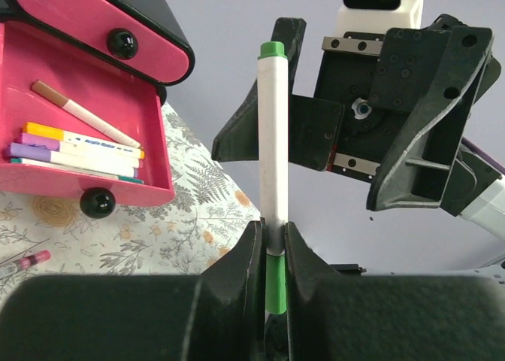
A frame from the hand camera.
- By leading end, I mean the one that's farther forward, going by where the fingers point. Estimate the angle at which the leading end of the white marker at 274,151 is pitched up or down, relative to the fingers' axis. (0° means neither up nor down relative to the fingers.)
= 49° up
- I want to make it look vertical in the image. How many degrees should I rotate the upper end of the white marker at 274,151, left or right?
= Turn it 1° right
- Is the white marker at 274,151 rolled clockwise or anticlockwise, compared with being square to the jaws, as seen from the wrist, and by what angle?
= 1° anticlockwise
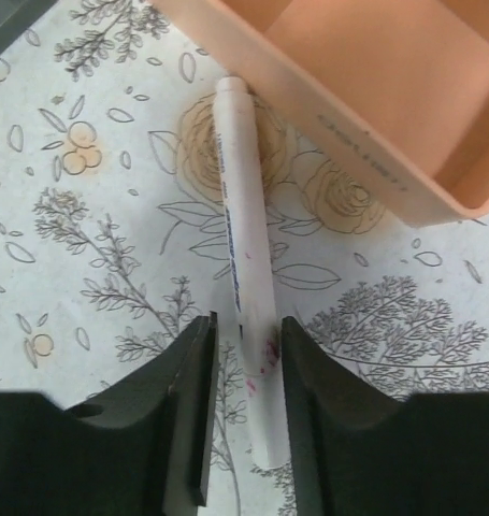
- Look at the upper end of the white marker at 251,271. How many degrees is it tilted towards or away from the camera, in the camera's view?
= 4° towards the camera
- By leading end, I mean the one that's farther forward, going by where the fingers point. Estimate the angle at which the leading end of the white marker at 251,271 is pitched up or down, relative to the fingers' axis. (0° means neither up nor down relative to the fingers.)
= 42° up
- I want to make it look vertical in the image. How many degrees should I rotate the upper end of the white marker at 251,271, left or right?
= Turn it 7° right
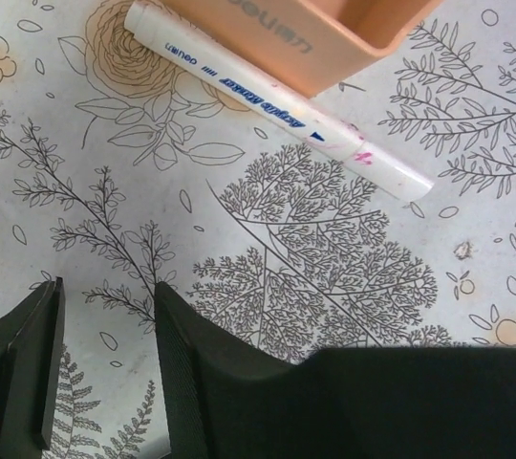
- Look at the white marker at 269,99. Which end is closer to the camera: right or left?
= The left end
